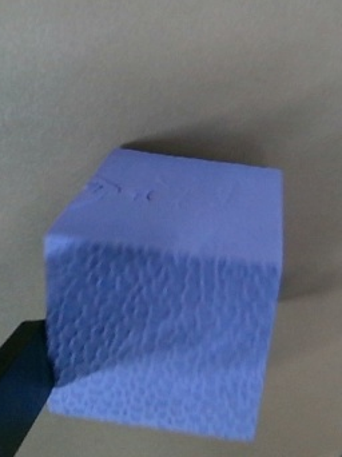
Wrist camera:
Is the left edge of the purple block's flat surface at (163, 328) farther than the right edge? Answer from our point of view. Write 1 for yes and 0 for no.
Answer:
1
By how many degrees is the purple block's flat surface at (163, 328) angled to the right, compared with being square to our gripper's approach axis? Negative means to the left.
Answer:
-5
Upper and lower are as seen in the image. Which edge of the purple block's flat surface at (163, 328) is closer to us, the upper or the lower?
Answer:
the upper edge
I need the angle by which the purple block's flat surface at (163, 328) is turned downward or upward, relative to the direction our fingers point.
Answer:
downward by 10°
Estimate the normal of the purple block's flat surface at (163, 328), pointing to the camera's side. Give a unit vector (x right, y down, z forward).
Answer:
(-0.18, 0.44, -0.88)
